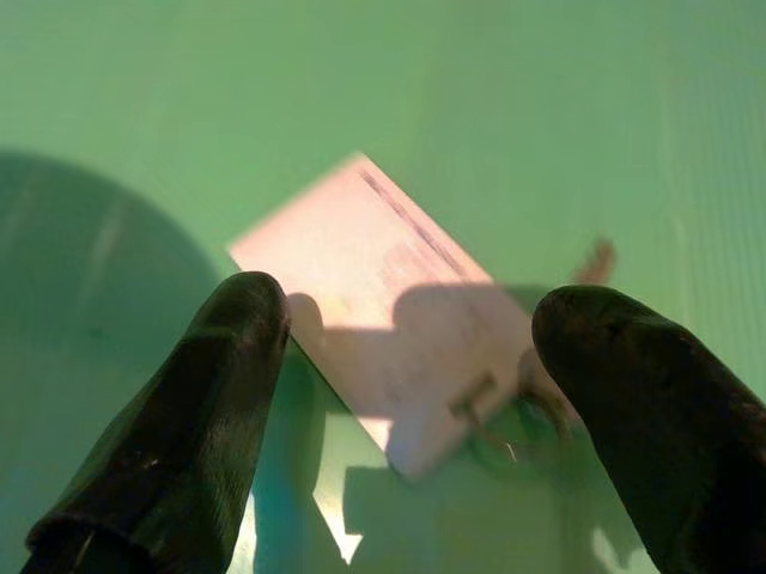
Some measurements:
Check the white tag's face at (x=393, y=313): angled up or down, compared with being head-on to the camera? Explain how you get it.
Normal (right, down, forward): (-0.08, -0.47, -0.88)
Result: Up.
